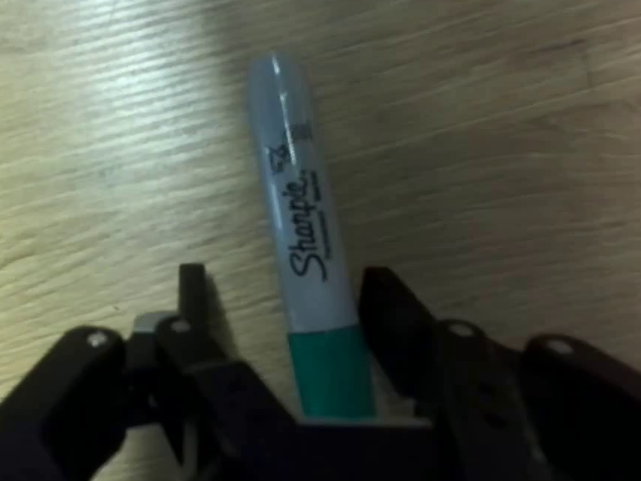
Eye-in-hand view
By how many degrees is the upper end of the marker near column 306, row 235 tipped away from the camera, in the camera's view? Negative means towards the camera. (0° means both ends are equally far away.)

7

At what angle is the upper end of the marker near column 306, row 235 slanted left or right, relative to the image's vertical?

11° left

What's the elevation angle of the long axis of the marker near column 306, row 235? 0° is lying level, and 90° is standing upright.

5°

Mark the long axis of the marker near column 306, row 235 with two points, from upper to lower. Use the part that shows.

column 271, row 53 and column 341, row 419

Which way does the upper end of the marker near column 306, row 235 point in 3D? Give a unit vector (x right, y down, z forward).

x=-0.19, y=-0.98, z=0.09

